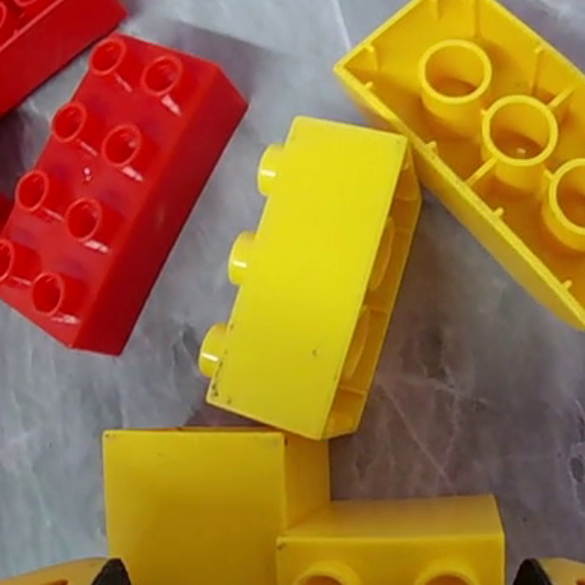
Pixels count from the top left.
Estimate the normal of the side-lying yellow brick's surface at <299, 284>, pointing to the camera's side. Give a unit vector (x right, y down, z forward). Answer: x=-0.28, y=-0.16, z=-0.95
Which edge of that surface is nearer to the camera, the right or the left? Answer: Right
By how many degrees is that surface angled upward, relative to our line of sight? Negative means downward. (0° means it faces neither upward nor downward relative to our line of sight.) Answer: 10
